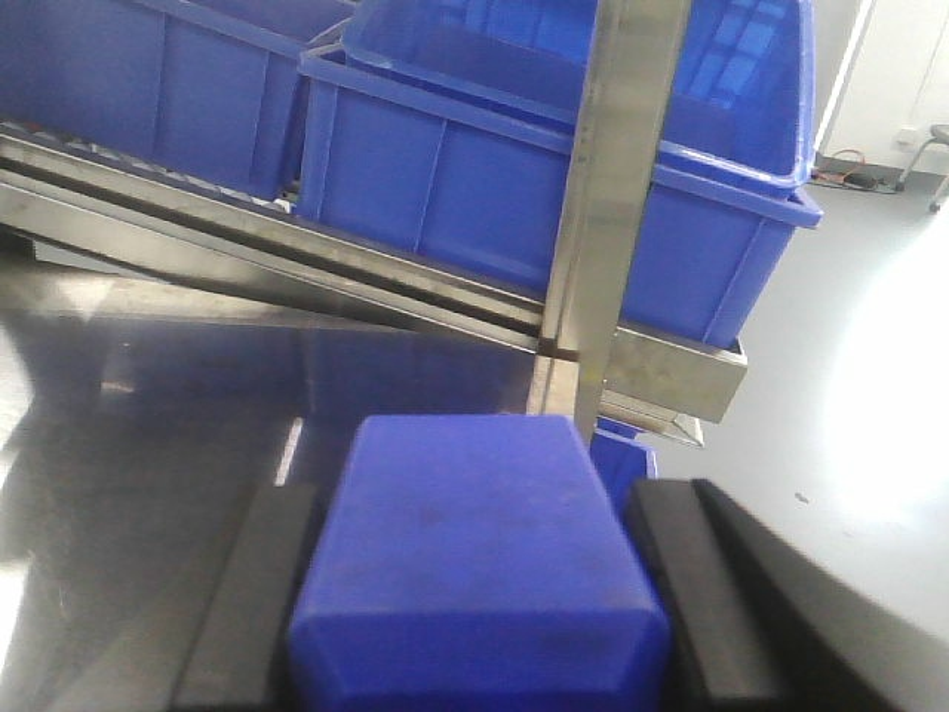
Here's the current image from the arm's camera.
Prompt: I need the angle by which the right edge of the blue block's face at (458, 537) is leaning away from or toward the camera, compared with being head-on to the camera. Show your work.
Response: Normal (right, down, forward): x=-0.02, y=-0.94, z=-0.35
Result: Toward the camera by 3 degrees

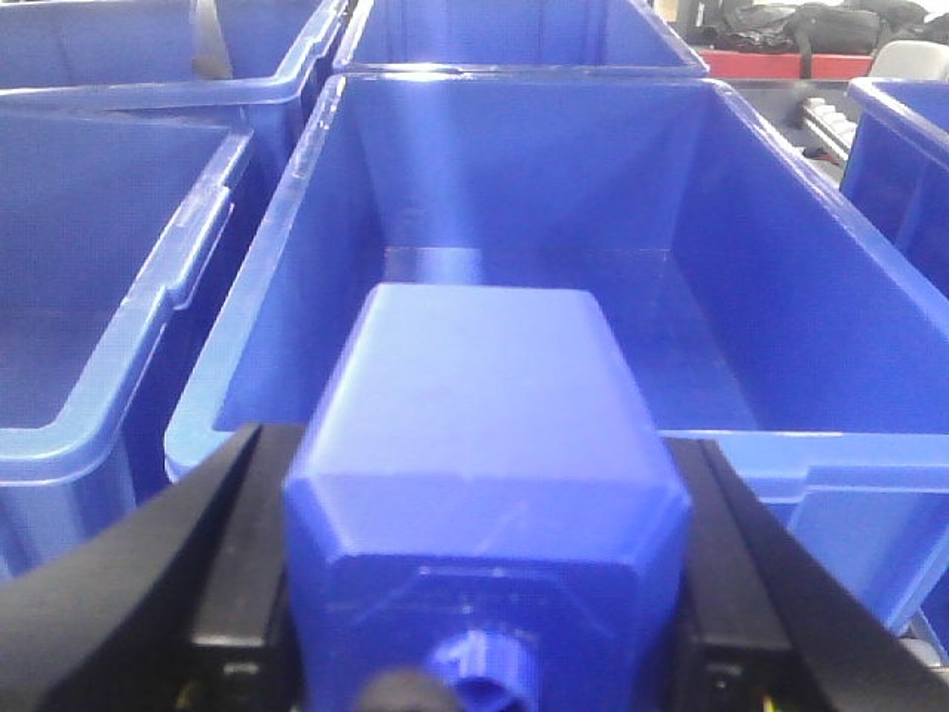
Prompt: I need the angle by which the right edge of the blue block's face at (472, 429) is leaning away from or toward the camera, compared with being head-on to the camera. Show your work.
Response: Normal (right, down, forward): x=0.01, y=-0.86, z=-0.52
Result: Away from the camera by 1 degree

